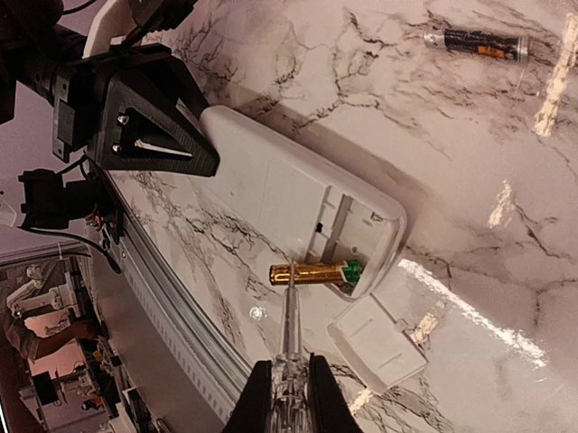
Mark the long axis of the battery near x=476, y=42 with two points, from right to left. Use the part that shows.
x=529, y=53 and x=424, y=35
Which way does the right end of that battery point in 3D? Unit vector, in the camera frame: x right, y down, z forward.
[0.72, 0.35, -0.60]
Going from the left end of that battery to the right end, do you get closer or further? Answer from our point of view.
closer
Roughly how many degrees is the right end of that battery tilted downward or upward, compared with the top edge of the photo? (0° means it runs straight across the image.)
10° down
